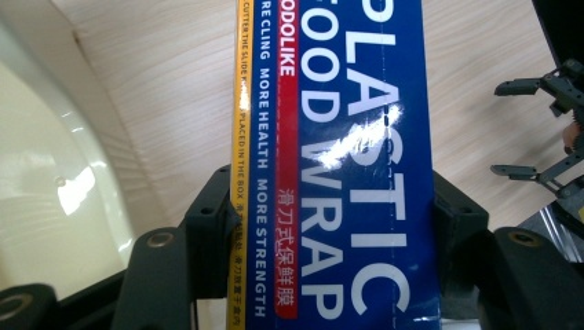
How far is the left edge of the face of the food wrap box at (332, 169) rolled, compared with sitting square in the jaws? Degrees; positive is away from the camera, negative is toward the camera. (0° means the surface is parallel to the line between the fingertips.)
-3
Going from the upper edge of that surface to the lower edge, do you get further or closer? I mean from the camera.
Closer.
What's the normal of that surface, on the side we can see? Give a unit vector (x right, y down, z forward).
[0.06, -0.16, -0.98]
